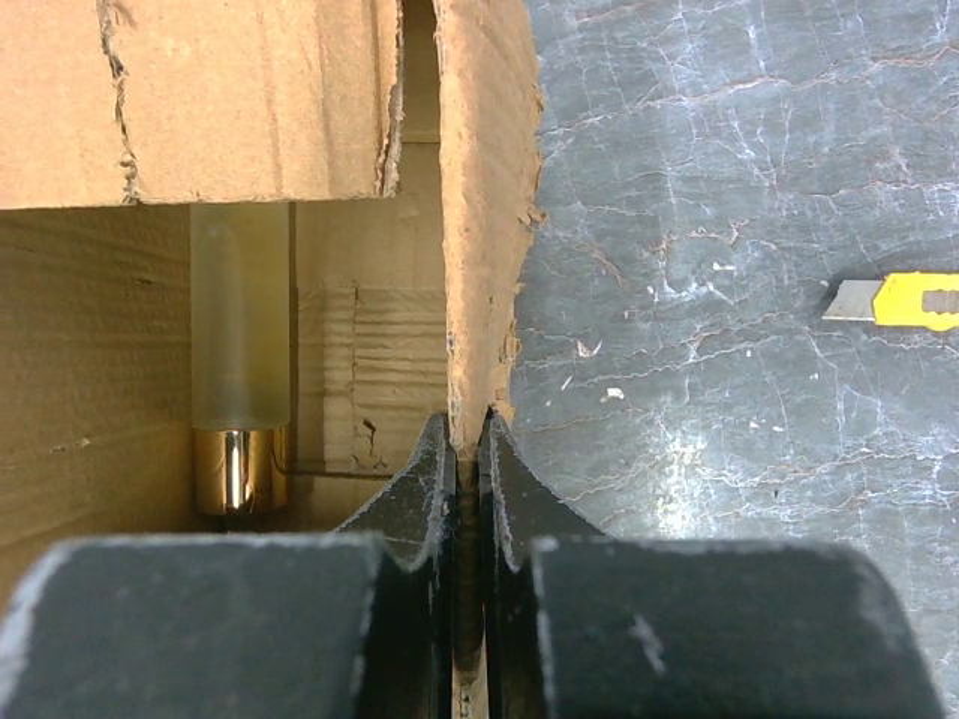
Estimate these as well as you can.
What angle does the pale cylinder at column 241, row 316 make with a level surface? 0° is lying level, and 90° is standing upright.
3 degrees

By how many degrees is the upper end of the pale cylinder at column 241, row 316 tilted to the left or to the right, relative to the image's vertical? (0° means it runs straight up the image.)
2 degrees left

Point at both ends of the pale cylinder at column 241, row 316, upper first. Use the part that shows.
column 237, row 200 and column 245, row 429

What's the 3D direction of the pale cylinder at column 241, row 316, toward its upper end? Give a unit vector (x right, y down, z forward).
x=0.00, y=-1.00, z=-0.08

